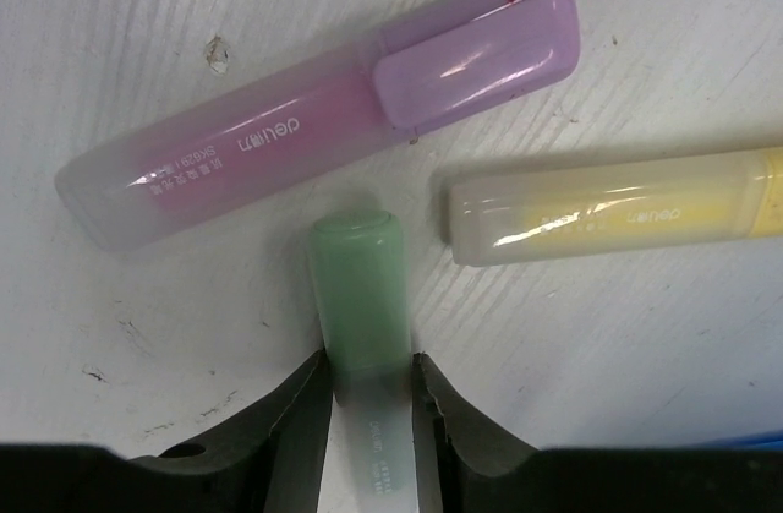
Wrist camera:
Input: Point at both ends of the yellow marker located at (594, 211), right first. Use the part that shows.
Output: (782, 187) and (448, 230)
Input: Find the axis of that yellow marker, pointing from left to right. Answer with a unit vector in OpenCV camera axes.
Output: x=0.99, y=-0.13, z=-0.02
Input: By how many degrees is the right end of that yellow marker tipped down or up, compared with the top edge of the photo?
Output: up by 7°
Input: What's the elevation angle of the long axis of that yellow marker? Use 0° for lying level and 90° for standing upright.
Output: 4°
